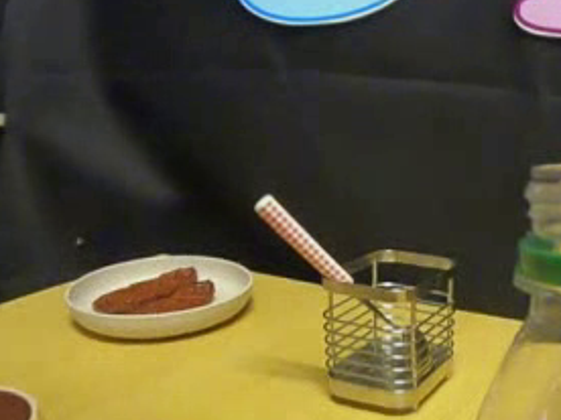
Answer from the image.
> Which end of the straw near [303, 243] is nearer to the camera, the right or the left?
the left end
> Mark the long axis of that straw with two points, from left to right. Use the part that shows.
[258, 199] and [349, 286]
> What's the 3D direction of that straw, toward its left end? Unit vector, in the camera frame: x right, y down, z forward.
x=-0.62, y=-0.68, z=-0.40
